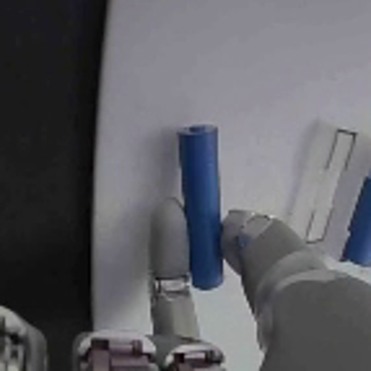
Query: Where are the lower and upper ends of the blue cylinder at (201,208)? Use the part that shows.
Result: (207,289) and (196,125)
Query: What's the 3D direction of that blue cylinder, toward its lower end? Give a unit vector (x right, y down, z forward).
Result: x=0.09, y=0.98, z=0.20
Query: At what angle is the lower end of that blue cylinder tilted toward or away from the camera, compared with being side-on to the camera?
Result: Away from the camera by 15°
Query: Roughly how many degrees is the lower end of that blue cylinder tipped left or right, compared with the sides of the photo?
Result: Right by 4°
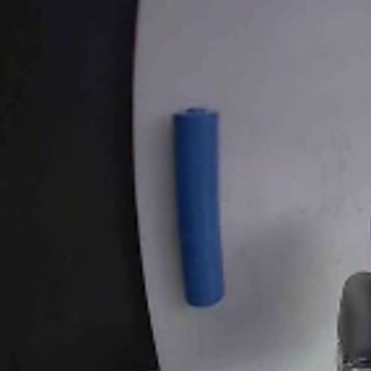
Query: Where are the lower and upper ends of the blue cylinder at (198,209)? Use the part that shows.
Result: (209,305) and (193,109)
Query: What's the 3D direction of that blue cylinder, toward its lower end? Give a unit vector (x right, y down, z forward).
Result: x=0.12, y=0.97, z=0.21
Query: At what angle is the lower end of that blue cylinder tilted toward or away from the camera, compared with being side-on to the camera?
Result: Away from the camera by 16°
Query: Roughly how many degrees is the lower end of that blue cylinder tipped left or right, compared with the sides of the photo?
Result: Right by 5°
